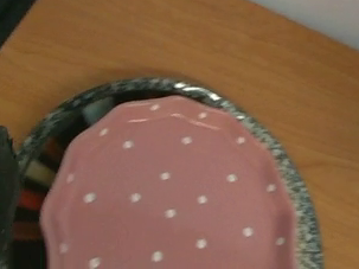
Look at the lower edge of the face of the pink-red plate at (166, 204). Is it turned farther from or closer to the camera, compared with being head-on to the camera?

Closer.

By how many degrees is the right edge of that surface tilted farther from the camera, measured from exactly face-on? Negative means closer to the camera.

16

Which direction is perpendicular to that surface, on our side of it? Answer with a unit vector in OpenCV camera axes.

[0.29, -0.40, -0.87]

